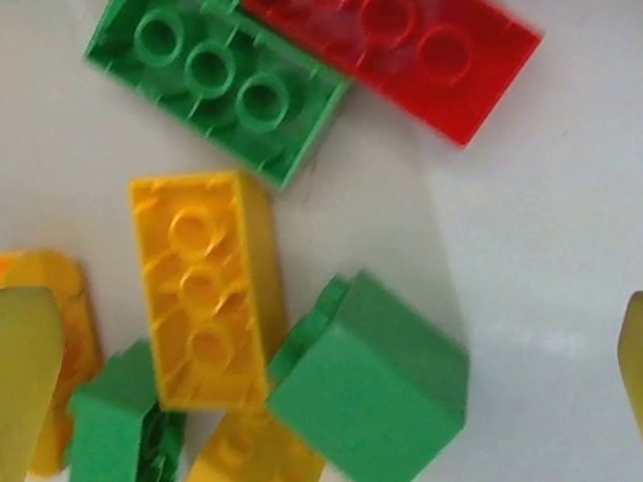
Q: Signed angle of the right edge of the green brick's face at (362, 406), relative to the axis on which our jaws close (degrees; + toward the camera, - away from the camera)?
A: 13
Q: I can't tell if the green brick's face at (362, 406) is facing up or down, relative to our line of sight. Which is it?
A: down
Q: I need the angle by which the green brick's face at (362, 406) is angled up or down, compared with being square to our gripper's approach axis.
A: up by 20°
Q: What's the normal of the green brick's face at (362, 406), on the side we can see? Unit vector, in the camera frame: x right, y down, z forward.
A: [-0.25, 0.33, -0.91]
